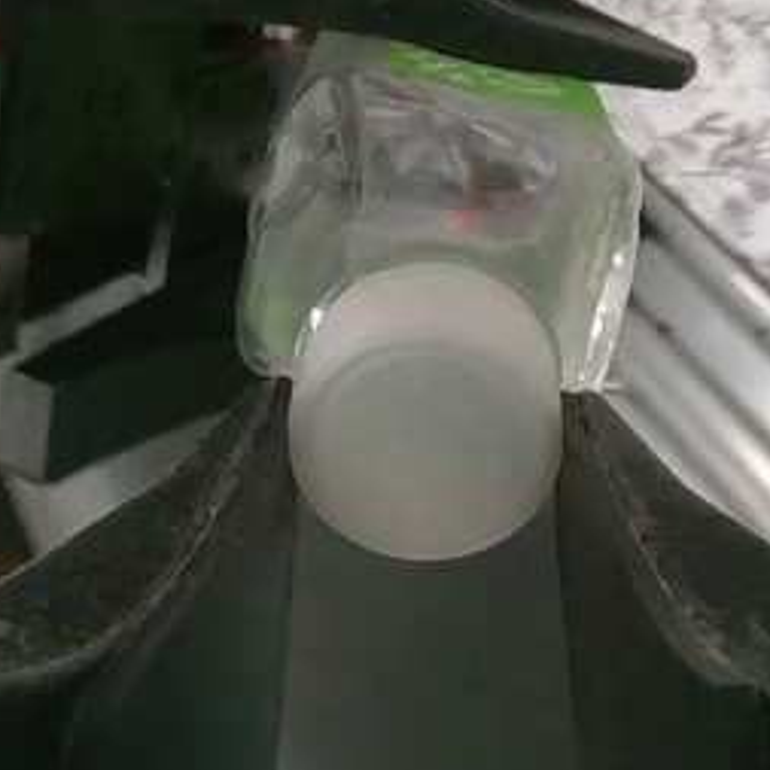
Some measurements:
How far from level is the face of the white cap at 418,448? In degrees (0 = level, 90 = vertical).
52 degrees
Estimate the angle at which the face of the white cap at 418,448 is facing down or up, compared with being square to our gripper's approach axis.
up by 32 degrees
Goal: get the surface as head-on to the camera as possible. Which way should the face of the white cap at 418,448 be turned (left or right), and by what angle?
turn it right by 2 degrees
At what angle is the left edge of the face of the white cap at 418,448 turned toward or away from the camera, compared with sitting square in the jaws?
0 degrees
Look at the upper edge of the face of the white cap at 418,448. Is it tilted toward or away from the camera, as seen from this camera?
toward the camera
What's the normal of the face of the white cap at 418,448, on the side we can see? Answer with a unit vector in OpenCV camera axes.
(-0.05, 0.40, -0.91)
